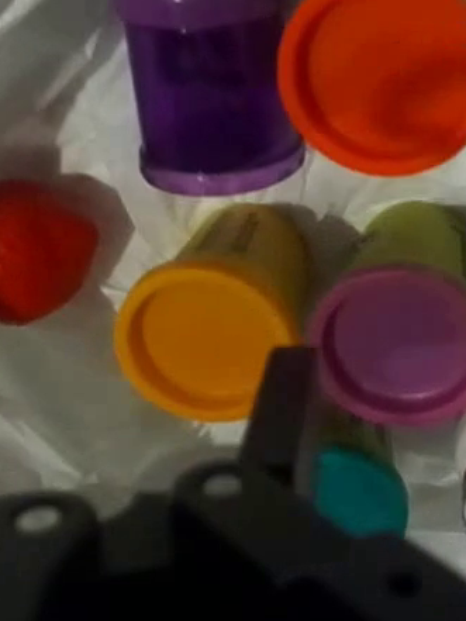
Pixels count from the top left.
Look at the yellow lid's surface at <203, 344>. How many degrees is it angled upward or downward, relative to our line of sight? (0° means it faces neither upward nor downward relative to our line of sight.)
Downward by 32°.

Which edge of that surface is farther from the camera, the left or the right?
The left edge.

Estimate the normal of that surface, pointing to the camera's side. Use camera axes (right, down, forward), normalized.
x=-0.32, y=0.48, z=-0.82

